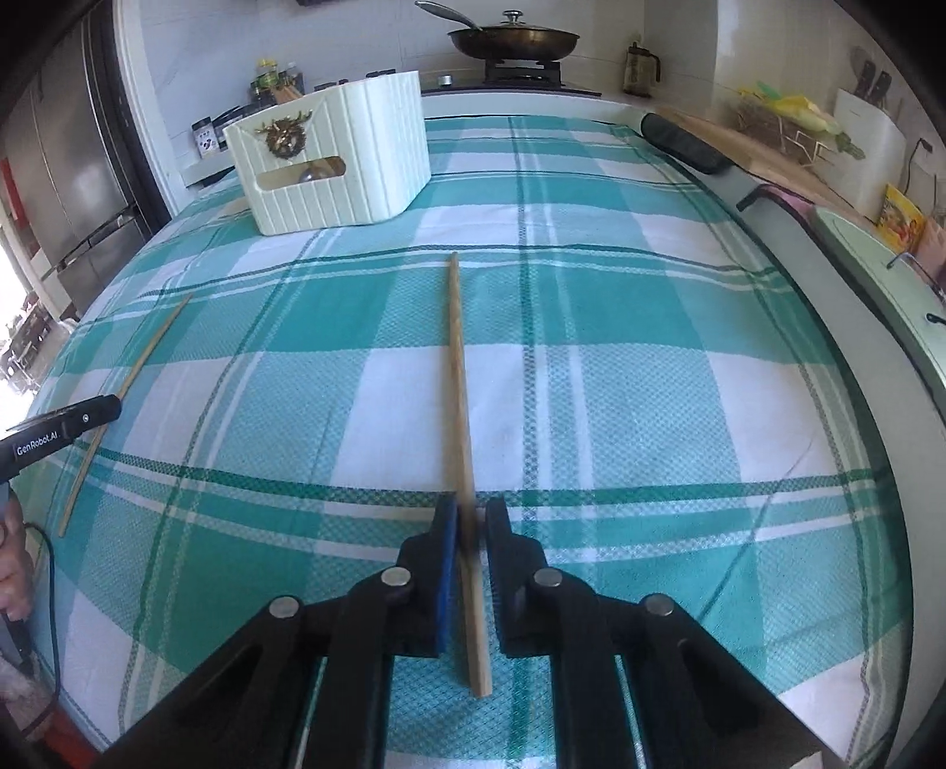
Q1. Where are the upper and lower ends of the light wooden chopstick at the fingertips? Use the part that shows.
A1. (452, 253) and (479, 697)

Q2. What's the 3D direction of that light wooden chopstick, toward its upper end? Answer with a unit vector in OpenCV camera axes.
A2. (-0.07, -0.77, 0.63)

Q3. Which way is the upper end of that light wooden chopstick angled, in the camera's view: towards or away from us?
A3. Away from us.

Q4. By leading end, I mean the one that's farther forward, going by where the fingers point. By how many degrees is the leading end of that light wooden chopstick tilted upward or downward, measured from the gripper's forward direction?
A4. 40° upward.

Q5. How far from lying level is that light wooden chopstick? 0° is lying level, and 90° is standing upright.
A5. 1°.

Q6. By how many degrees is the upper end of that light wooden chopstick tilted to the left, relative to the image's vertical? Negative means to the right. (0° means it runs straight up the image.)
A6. 4

